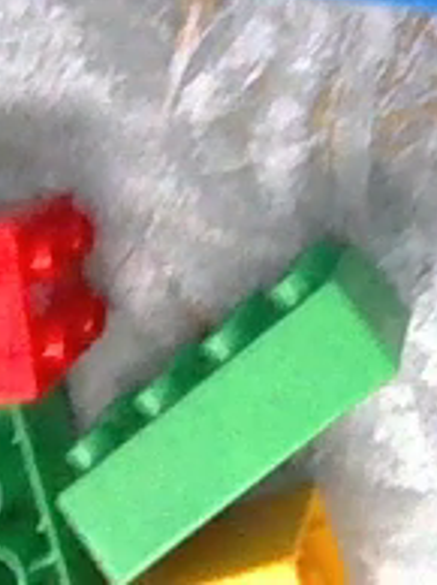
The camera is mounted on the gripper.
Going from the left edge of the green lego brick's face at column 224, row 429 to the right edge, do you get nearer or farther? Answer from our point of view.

nearer

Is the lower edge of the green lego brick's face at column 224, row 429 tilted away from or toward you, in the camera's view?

away

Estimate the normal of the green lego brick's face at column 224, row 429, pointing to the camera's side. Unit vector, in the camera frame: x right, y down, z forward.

[-0.22, 0.26, -0.94]

